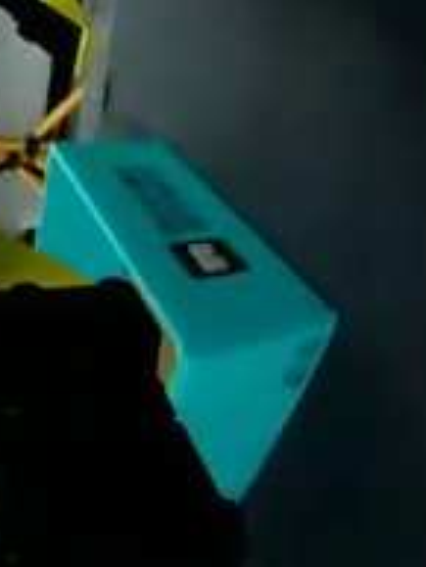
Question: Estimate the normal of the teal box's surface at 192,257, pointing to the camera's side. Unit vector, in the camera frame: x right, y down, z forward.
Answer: [0.23, -0.81, -0.55]

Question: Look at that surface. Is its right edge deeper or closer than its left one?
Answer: deeper

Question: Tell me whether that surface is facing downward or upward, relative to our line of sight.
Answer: up

